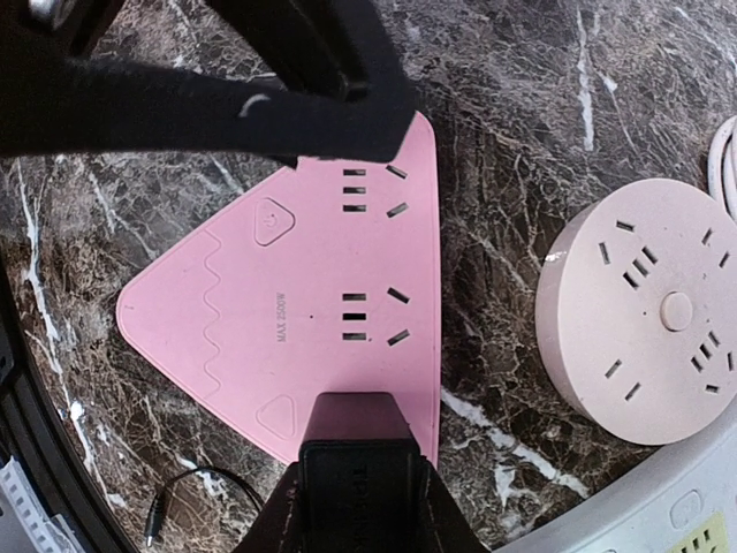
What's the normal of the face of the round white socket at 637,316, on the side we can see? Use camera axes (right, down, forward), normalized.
x=-0.15, y=-0.08, z=-0.99
